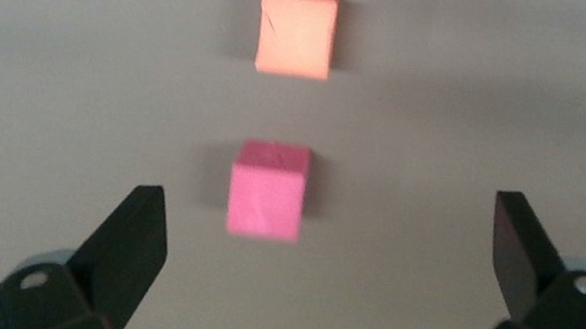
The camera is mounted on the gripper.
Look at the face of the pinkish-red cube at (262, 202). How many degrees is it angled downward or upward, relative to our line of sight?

27° down.

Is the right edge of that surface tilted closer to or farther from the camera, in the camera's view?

Closer.

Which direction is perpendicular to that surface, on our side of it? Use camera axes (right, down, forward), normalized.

[-0.12, 0.39, -0.91]

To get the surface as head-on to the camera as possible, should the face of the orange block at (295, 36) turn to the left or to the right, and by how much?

Turn it 4° right.

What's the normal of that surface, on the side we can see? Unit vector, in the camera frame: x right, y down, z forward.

[-0.07, 0.32, -0.94]

